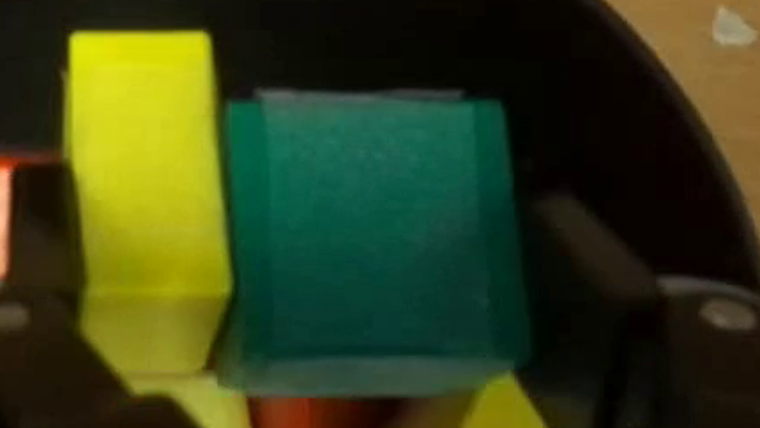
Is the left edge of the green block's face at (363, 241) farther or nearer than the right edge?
Nearer
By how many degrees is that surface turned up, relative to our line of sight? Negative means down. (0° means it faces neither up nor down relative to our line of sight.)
18
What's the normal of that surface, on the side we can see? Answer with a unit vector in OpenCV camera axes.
[0.18, -0.33, -0.93]
